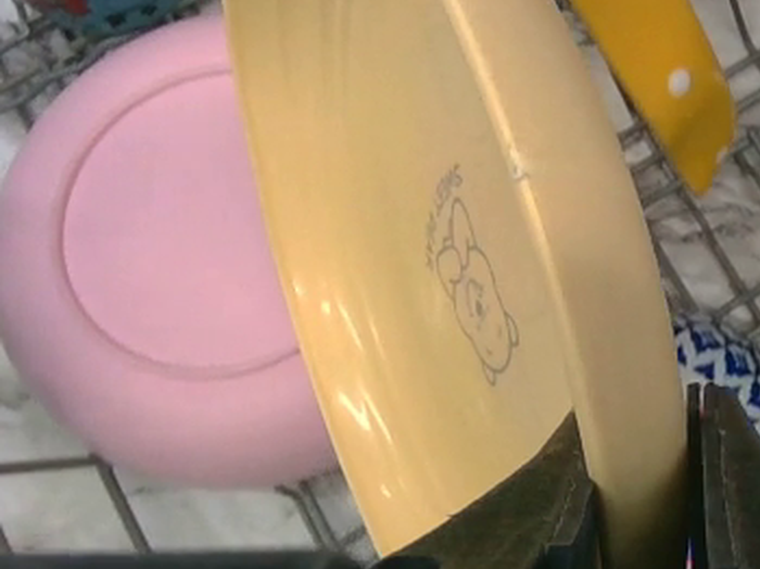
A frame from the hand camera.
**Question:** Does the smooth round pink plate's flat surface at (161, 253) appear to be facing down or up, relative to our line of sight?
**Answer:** Up.

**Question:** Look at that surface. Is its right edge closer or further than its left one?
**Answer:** Closer.

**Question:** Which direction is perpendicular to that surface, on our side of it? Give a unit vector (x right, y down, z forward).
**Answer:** [-0.32, -0.22, -0.92]

